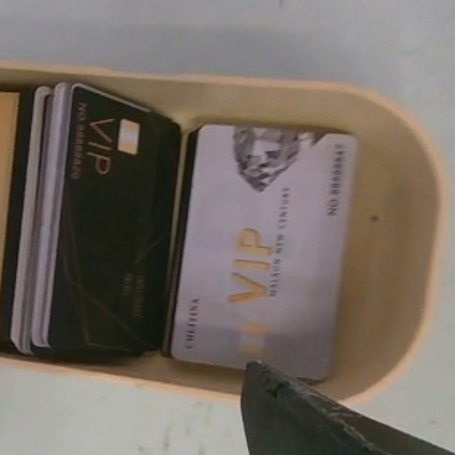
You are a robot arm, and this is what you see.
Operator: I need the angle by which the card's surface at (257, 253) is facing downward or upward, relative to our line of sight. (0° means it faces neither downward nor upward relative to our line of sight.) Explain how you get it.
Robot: Normal (right, down, forward): (0.05, -0.12, -0.99)
Result: up by 4 deg
